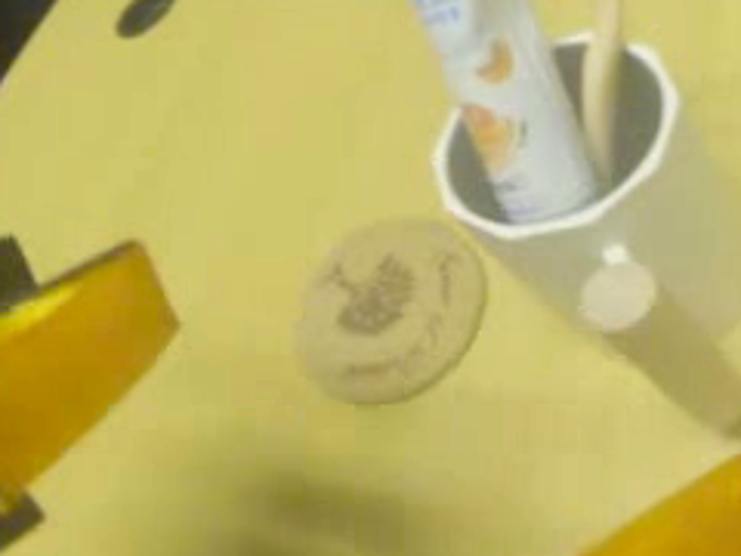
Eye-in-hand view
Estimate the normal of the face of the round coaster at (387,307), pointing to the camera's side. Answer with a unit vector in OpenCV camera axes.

(-0.56, -0.45, -0.69)

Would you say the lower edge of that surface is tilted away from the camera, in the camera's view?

no

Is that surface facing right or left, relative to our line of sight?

left

